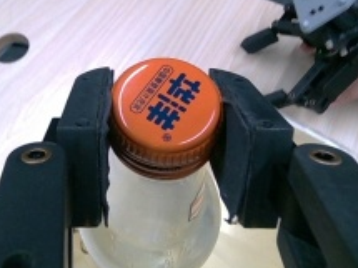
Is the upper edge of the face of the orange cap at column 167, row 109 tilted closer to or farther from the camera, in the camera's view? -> Farther from the camera
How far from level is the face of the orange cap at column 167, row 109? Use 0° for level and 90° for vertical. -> 5 degrees
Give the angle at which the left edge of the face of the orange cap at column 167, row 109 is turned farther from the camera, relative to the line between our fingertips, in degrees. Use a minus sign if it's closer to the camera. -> 1
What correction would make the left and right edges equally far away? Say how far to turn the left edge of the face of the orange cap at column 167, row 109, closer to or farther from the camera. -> Turn it 5 degrees farther from the camera
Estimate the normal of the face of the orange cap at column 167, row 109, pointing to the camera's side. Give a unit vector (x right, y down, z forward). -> (0.09, -0.50, -0.86)
